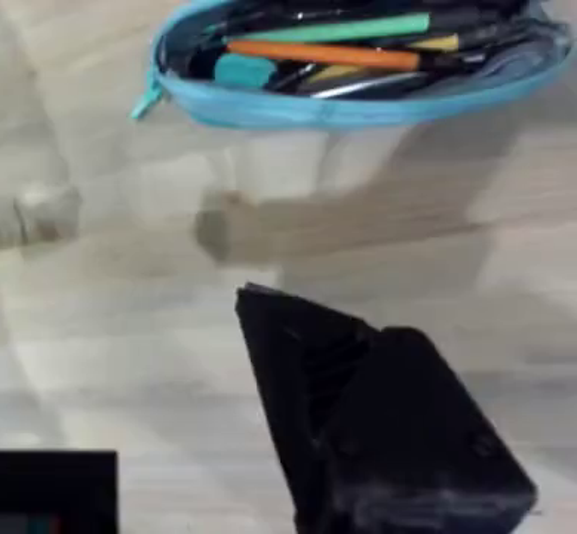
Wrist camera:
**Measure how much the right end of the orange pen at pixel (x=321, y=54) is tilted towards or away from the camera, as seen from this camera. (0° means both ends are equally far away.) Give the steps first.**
Ends: right (x=425, y=63); left (x=227, y=46)
Axis, left to right (right, down, forward): (0.98, 0.21, -0.02)
Result: 3° towards

